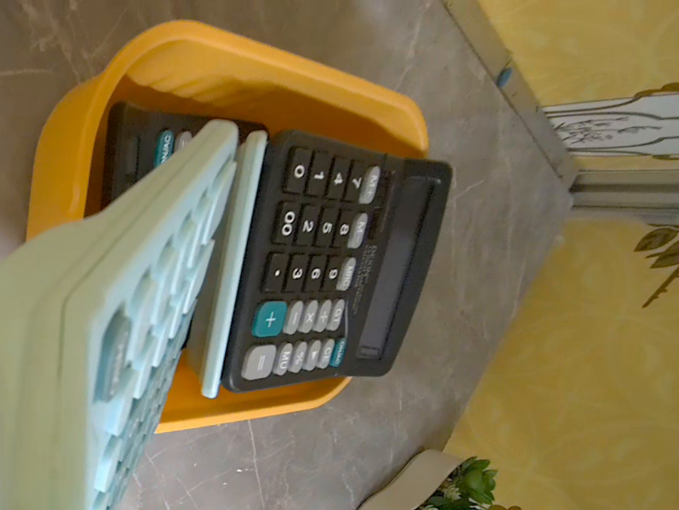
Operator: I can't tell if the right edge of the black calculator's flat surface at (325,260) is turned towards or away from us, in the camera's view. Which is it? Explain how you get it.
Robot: Normal (right, down, forward): x=0.88, y=0.13, z=-0.46
Result: away from us
